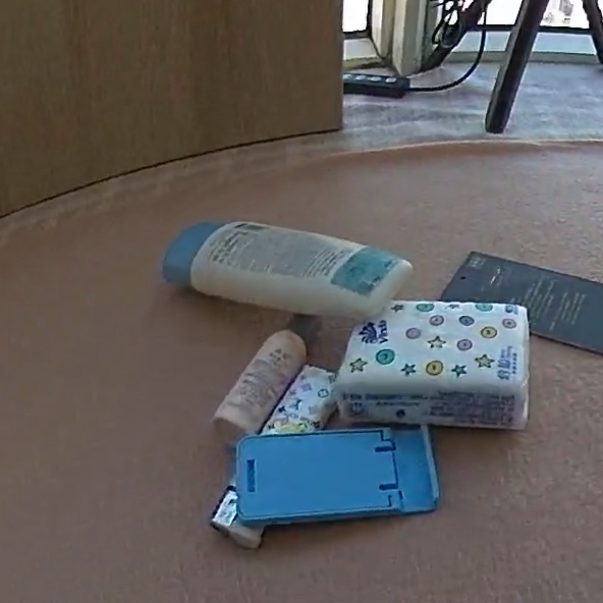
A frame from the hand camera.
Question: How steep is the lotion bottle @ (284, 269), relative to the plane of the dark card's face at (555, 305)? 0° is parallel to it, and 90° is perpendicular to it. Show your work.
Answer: Ends: right (407, 292); left (163, 250)
Axis, left to right (right, down, forward): (0.78, 0.18, -0.60)
Other normal: (-0.17, -0.75, -0.64)
Result: 7°

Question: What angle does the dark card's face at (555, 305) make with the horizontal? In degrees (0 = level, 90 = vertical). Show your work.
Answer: Normal (right, down, forward): (-0.17, -0.75, -0.64)
Up: (-0.17, -0.75, -0.64)
Result: 1°

